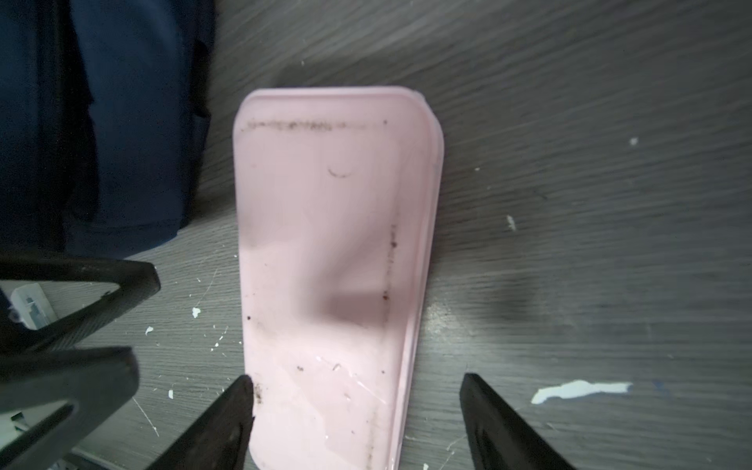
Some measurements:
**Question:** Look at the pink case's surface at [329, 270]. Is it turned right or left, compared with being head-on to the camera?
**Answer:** left

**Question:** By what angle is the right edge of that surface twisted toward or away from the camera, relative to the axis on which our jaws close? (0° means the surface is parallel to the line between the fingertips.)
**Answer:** toward the camera by 21°

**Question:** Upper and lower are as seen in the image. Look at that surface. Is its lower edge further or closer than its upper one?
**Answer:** further

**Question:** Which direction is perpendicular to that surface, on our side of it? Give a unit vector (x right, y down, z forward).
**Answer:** [-0.30, 0.20, -0.93]

